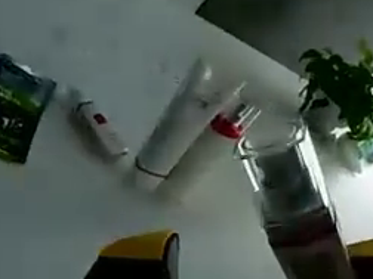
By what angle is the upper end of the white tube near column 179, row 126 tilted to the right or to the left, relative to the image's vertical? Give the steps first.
Ends: upper column 224, row 68; lower column 137, row 185
Result: right by 37 deg

